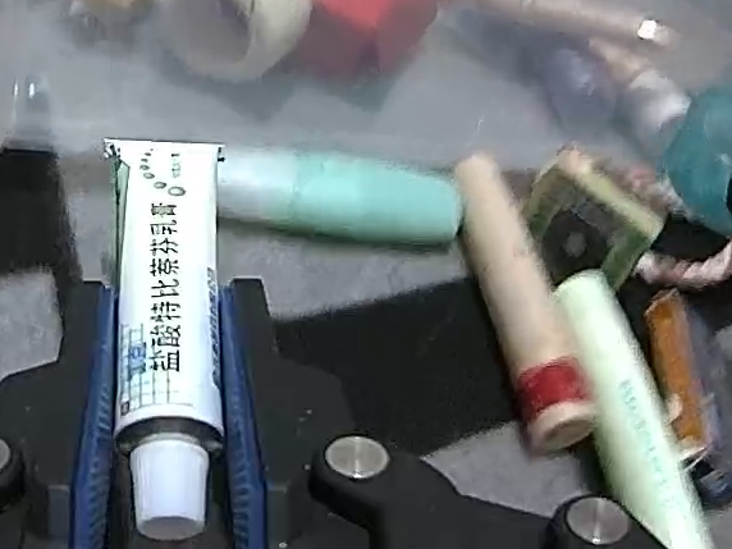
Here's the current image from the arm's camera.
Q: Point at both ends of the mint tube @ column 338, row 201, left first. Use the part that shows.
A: column 214, row 181 and column 462, row 220
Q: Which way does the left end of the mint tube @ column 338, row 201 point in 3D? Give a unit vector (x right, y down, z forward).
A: (-0.93, -0.13, -0.35)
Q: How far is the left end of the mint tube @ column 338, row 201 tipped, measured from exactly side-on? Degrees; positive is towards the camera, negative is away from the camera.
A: 18
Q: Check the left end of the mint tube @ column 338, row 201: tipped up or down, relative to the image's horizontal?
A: Up.
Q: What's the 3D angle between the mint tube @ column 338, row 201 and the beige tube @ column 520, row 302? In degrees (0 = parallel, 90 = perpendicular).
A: 88 degrees.
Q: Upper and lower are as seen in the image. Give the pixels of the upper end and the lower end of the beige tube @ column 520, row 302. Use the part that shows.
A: column 463, row 160 and column 571, row 446
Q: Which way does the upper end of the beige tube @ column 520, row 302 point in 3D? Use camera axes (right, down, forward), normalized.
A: (-0.18, -0.75, 0.63)
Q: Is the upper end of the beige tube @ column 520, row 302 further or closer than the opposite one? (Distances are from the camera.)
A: Further.
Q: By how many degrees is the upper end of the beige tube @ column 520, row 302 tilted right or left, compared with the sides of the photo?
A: Left by 21 degrees.
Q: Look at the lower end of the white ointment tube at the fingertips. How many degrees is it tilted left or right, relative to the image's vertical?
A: Right by 1 degree.
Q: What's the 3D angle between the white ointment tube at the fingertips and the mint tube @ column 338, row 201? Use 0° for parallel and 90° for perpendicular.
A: 87 degrees.
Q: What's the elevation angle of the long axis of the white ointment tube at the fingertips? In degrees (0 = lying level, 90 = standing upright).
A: 0 degrees.
